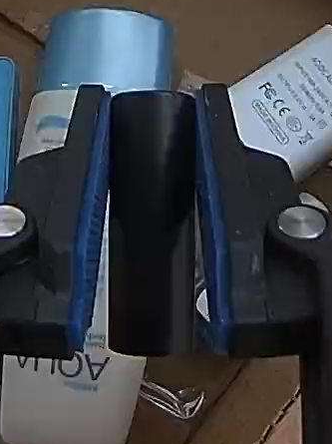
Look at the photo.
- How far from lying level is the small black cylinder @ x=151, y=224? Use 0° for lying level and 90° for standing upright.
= 15°.
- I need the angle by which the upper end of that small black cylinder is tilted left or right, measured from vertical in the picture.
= 0°.
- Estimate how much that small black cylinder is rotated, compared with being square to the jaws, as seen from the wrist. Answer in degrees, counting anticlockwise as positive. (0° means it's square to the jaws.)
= 0
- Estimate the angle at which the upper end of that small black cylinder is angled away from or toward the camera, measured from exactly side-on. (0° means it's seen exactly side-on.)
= Toward by 7°.
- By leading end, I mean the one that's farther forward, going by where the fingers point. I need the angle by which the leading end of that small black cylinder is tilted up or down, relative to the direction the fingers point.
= Up by 56°.
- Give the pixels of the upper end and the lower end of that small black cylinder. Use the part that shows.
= x=151, y=91 and x=151, y=355
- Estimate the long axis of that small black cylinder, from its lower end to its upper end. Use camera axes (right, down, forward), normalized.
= x=0.00, y=-0.99, z=-0.12
